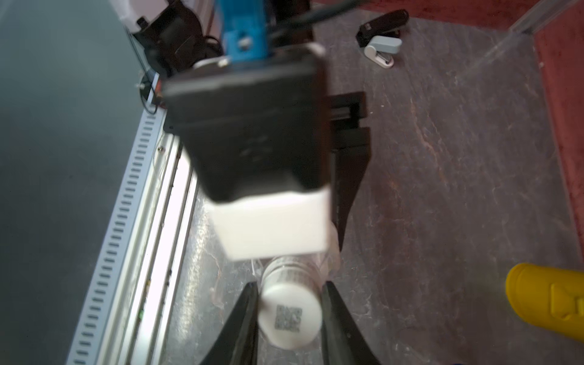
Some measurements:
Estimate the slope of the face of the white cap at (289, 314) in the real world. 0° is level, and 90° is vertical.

22°

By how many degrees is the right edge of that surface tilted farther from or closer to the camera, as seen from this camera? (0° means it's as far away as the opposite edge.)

4° closer to the camera

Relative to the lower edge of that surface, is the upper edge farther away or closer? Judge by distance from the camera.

closer

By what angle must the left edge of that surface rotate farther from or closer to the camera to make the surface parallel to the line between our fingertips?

turn it 3° closer to the camera

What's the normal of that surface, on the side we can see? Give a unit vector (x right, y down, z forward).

x=-0.04, y=0.14, z=-0.99

